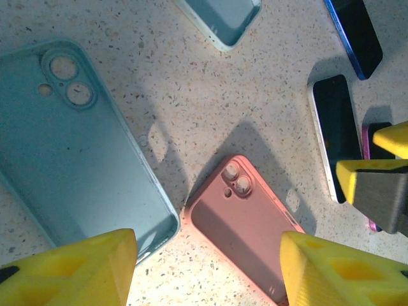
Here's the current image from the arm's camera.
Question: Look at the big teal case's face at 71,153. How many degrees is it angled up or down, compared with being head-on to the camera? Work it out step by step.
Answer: Normal (right, down, forward): x=0.51, y=-0.05, z=-0.86
Result: Up by 2 degrees.

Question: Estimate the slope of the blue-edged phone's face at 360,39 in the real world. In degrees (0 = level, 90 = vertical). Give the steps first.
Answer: Normal (right, down, forward): x=0.50, y=-0.03, z=-0.87
Up: x=0.51, y=-0.05, z=-0.86
Result: 2 degrees.

